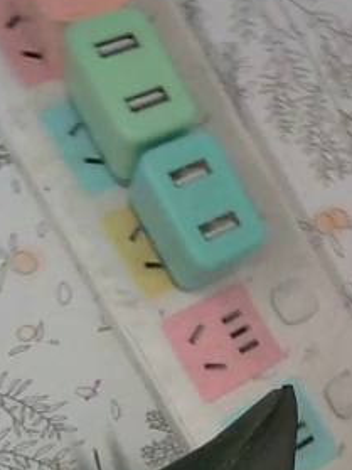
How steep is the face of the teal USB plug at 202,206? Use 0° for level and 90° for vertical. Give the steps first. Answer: Normal (right, down, forward): x=0.15, y=-0.23, z=-0.96
Up: x=0.10, y=-0.25, z=-0.96
Result: 3°
